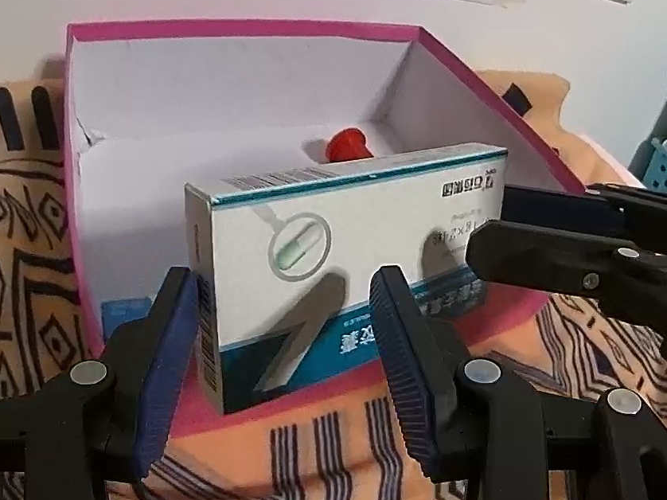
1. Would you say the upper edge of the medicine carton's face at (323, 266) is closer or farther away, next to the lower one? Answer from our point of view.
closer
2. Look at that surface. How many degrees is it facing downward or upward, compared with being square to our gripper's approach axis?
up by 8 degrees
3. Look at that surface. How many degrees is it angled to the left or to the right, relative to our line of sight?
right by 36 degrees
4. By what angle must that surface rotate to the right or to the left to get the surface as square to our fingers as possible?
turn it left by 30 degrees
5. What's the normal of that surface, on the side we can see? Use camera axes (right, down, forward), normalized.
[0.58, 0.27, -0.77]
